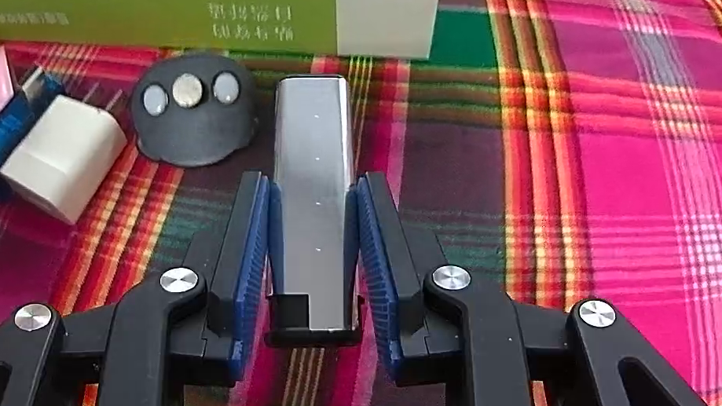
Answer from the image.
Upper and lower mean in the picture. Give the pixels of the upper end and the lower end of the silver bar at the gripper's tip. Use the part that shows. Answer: (307, 76) and (315, 345)
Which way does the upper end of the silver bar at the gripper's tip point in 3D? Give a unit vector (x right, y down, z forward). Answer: (-0.07, -0.95, 0.30)
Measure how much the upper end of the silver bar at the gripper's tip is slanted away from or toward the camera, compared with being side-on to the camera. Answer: 18 degrees away
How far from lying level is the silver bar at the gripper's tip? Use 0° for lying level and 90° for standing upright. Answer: 9 degrees
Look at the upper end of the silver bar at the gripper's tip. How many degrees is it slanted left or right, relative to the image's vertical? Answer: 2 degrees left
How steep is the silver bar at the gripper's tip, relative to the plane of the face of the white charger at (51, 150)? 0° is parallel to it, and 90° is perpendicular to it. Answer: 10 degrees
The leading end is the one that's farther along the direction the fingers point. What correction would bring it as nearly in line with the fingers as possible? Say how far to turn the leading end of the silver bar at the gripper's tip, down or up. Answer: Turn it 41 degrees down
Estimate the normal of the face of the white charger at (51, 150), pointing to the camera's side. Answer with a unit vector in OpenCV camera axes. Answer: (0.02, -0.47, -0.88)
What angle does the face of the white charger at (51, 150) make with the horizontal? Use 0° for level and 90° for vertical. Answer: 2 degrees
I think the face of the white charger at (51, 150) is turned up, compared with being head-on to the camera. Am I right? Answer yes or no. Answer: Yes
